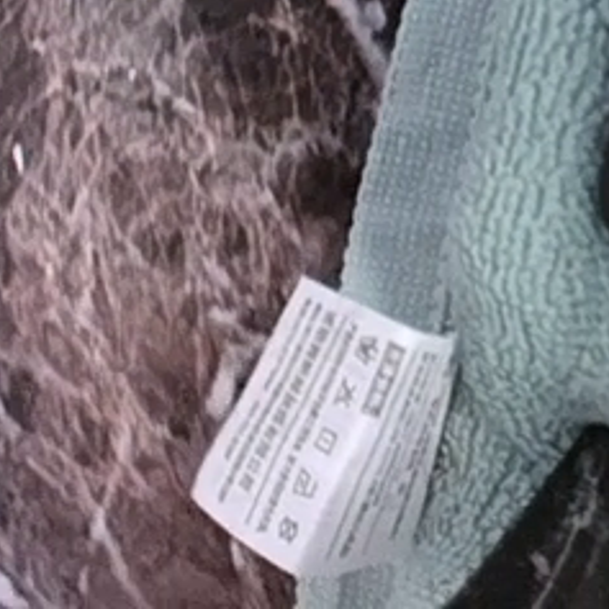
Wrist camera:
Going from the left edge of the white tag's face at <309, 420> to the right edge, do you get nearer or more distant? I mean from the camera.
nearer
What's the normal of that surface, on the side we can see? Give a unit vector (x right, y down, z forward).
x=-0.53, y=-0.24, z=-0.81
